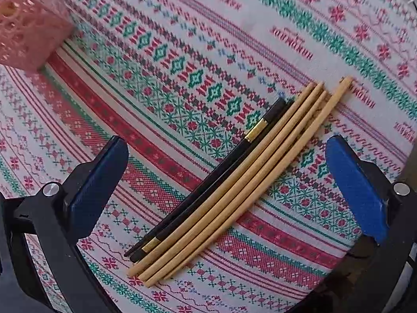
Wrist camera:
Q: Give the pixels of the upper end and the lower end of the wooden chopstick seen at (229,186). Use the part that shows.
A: (319,81) and (128,276)
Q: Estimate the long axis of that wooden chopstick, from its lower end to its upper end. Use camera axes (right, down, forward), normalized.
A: (0.67, -0.73, -0.16)
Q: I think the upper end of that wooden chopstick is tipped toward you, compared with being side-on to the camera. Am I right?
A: Yes.
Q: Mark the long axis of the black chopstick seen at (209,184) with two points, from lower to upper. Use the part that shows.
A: (128,259) and (284,100)
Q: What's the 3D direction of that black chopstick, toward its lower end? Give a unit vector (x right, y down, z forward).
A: (-0.67, 0.73, 0.16)
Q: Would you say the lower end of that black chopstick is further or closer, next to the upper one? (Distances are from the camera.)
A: Further.
